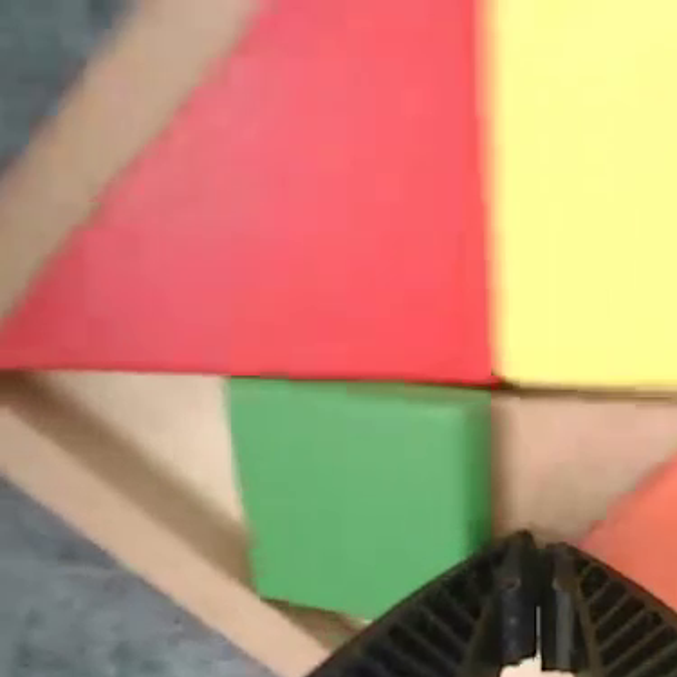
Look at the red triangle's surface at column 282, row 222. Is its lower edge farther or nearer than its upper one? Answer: Farther
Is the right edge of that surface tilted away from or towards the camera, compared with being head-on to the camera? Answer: Towards
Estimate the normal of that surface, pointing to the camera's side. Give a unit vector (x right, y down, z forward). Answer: x=-0.28, y=0.26, z=-0.93
